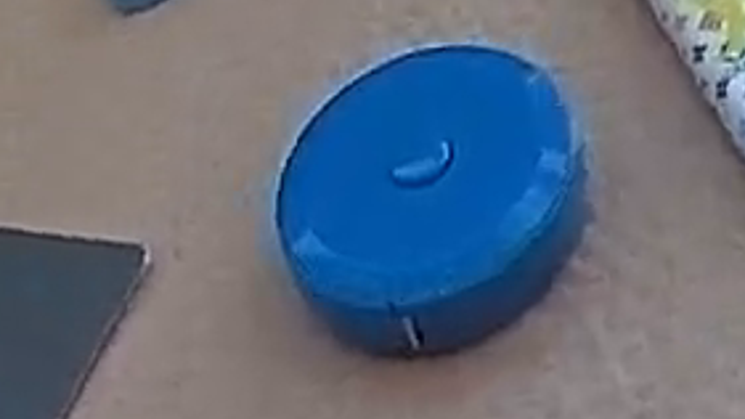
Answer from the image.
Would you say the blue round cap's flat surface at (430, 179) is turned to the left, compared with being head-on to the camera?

yes

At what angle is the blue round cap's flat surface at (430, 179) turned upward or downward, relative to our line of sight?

41° up

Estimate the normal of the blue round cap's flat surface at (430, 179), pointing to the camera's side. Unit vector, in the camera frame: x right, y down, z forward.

(-0.27, -0.62, -0.73)

